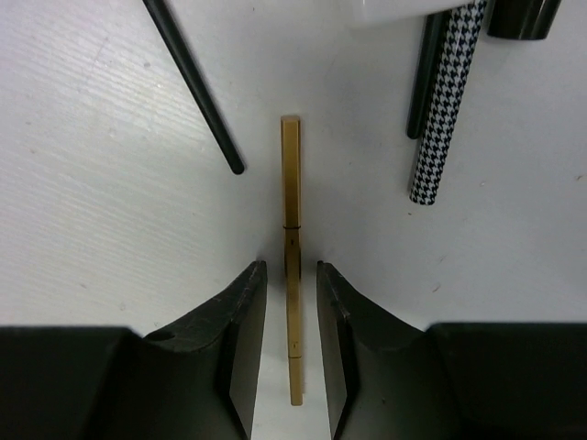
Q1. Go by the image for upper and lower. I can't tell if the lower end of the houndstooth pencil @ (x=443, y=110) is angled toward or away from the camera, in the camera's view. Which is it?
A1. away

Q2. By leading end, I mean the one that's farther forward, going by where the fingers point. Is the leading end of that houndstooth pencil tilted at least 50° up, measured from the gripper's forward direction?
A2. yes

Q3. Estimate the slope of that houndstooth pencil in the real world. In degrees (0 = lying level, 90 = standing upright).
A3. 2°

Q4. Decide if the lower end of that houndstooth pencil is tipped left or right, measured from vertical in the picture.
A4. left

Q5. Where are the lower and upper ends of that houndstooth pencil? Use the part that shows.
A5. (x=421, y=204) and (x=470, y=0)

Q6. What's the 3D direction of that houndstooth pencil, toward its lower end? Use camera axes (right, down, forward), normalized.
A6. x=-0.01, y=0.83, z=0.56

